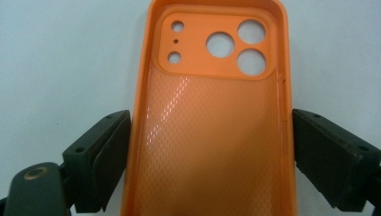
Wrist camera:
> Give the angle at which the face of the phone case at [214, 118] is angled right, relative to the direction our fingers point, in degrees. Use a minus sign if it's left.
-1
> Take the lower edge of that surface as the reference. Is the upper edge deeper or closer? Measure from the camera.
Deeper.
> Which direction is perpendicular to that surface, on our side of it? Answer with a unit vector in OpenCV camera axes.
(-0.01, -0.22, -0.98)
